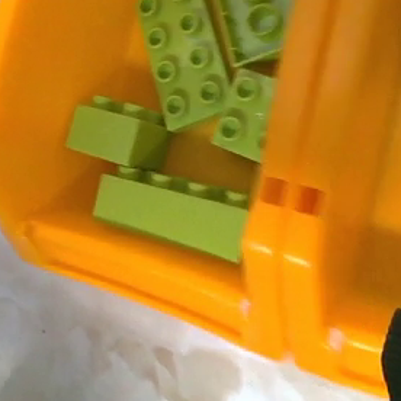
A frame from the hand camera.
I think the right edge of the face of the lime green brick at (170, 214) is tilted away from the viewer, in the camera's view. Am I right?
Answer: no
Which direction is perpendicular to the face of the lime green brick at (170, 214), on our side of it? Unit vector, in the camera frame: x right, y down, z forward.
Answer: (-0.40, -0.06, -0.91)
